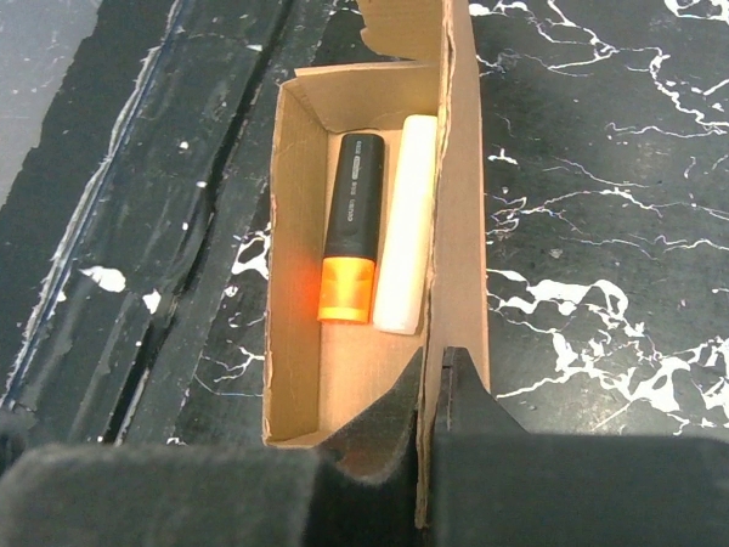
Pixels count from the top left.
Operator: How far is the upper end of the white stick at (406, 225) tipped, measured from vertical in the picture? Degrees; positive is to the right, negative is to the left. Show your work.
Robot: Ends: upper (421, 114); lower (392, 332)
Result: 8
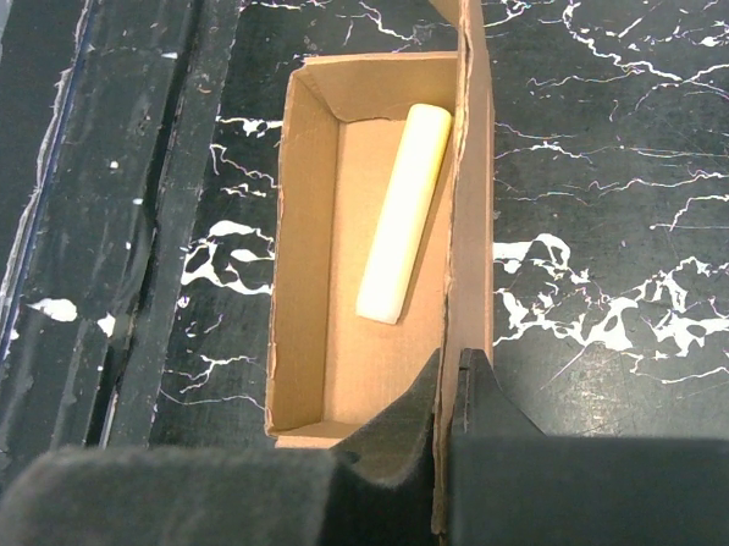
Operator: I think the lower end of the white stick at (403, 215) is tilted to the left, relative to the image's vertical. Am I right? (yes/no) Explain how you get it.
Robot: Ends: lower (376, 320); upper (432, 105)
Result: yes
